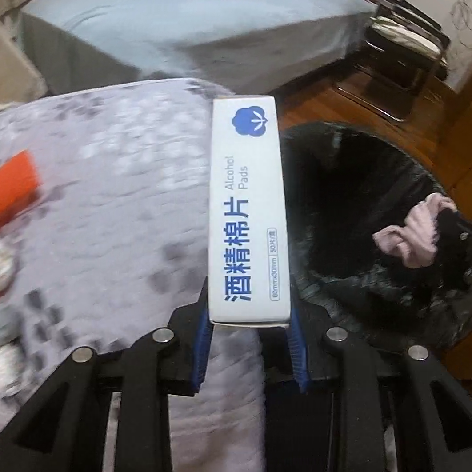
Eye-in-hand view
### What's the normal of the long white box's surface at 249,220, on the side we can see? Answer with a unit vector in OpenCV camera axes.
[-0.04, -0.24, -0.97]

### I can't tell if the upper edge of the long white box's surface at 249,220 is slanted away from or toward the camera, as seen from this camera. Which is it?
away

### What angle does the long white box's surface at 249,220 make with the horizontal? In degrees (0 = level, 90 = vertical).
14 degrees

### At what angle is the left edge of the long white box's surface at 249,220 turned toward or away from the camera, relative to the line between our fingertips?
away by 1 degree

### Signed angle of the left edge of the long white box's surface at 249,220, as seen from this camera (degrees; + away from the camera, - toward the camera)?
0

